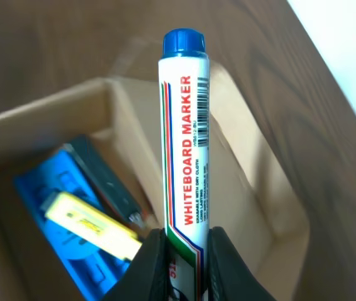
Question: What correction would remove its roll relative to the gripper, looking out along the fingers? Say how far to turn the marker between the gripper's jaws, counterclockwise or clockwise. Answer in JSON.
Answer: {"turn": "clockwise", "degrees": 1}

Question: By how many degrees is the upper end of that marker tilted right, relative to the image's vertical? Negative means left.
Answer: -1

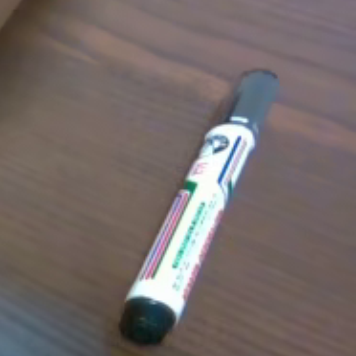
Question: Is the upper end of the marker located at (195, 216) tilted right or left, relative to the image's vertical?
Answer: right

